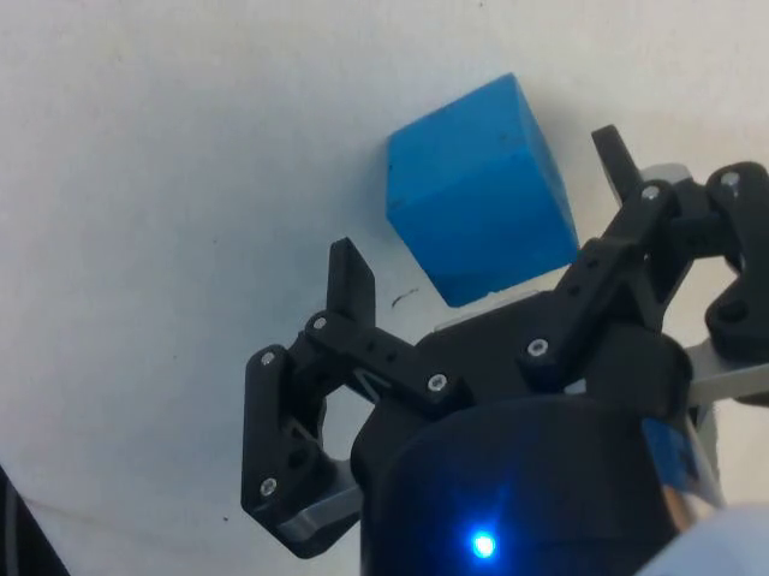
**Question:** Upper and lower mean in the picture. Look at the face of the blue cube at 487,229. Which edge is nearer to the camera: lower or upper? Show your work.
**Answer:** Normal (right, down, forward): [-0.05, 0.65, -0.76]
Result: upper

